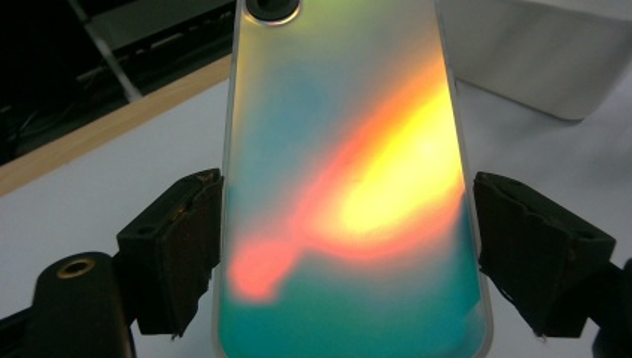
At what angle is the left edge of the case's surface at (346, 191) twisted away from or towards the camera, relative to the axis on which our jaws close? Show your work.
Normal (right, down, forward): (-0.02, -0.25, -0.97)
Line between the fingertips: (1.00, 0.01, 0.00)
Result: Away from the camera by 1 degree.

